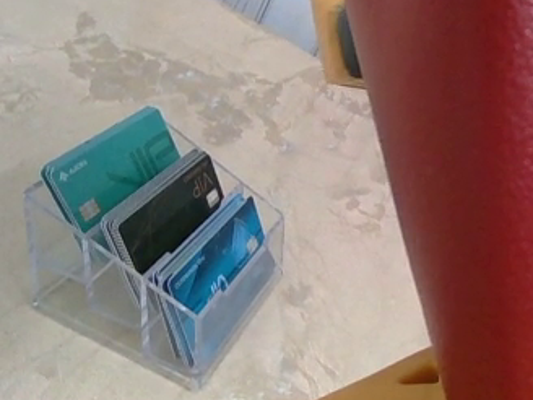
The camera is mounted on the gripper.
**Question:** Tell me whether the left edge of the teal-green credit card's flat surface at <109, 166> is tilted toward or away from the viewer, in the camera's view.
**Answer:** Toward.

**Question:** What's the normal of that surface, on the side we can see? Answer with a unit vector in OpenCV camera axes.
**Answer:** x=0.83, y=-0.14, z=-0.54

